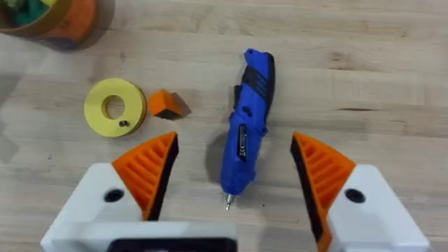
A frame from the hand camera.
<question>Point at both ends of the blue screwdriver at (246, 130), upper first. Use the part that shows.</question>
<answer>(265, 51) and (227, 209)</answer>
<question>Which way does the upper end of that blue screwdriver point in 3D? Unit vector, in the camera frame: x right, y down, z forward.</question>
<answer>x=0.24, y=-0.97, z=0.06</answer>
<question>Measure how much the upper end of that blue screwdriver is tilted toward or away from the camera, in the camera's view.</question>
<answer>away by 4°</answer>
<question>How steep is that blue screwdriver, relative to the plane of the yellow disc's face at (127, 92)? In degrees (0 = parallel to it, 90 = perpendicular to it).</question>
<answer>3°</answer>
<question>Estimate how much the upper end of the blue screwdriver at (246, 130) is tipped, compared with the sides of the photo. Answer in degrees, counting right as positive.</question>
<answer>13</answer>
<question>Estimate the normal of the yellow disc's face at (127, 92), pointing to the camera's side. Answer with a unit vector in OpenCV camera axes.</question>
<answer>x=-0.06, y=-0.03, z=-1.00</answer>
